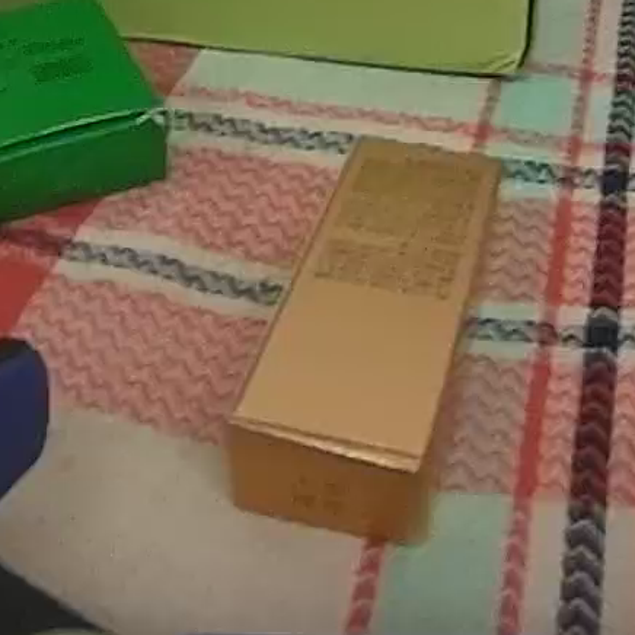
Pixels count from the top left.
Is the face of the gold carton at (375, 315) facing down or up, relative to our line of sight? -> Up.
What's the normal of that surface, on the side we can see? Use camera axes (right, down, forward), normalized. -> x=-0.03, y=-0.71, z=-0.70
